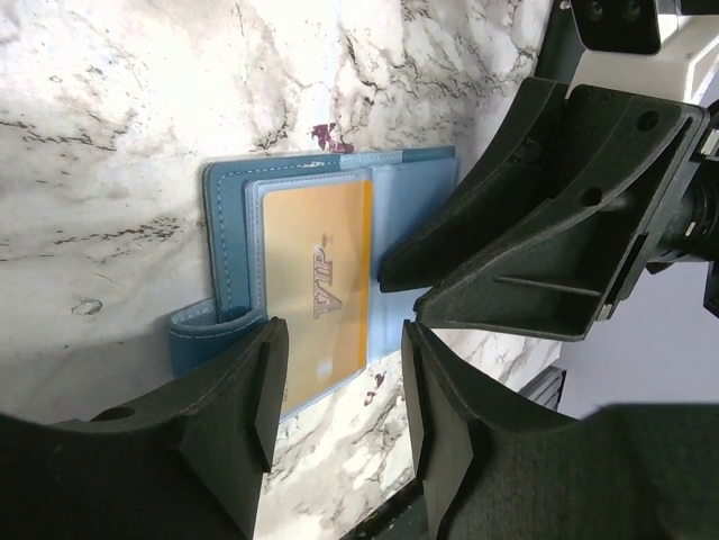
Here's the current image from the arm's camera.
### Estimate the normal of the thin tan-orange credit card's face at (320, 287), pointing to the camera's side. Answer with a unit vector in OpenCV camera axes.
(0.77, 0.21, -0.60)

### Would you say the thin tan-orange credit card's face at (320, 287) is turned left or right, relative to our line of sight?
Right

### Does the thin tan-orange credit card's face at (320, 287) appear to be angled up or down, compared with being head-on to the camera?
Down

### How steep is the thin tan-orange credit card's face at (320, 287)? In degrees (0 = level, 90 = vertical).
2°

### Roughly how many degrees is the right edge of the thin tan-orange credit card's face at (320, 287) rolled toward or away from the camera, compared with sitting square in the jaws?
51° away

